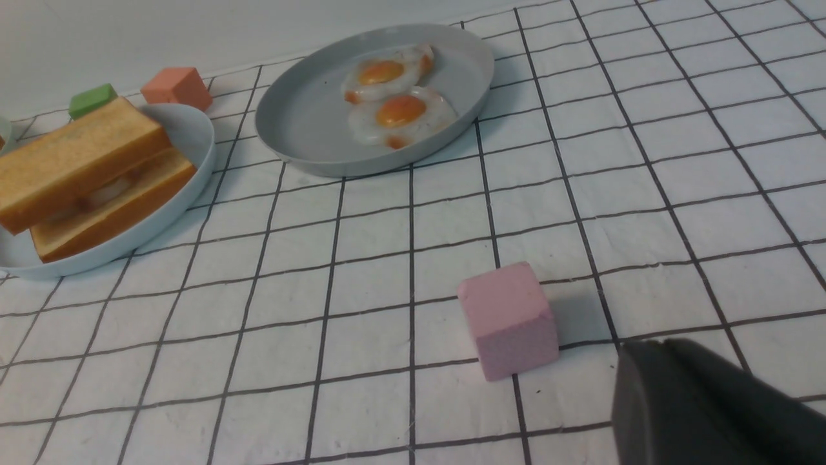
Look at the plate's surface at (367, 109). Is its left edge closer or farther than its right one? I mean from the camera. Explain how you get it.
Normal (right, down, forward): [-0.29, -0.65, -0.70]
Result: farther
